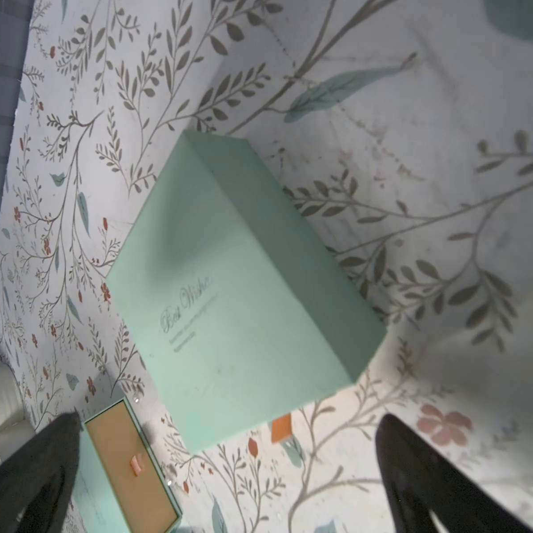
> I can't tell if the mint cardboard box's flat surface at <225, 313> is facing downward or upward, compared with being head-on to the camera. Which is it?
Downward.
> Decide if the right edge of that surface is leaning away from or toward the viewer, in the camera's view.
Toward the viewer.
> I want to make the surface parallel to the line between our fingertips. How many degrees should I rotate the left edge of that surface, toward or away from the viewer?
Turn it toward the viewer by 39°.
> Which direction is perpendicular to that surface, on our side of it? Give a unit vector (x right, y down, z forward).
x=-0.54, y=0.21, z=-0.82
